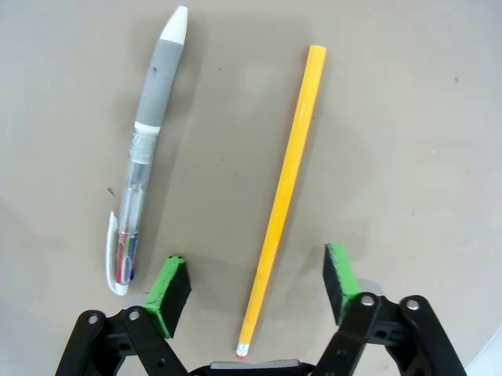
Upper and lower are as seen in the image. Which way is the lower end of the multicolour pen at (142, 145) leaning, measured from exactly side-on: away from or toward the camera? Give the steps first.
Ends: lower (118, 294); upper (187, 1)
Axis, upper to lower (right, down, forward): x=-0.33, y=0.89, z=0.31
Result: away from the camera

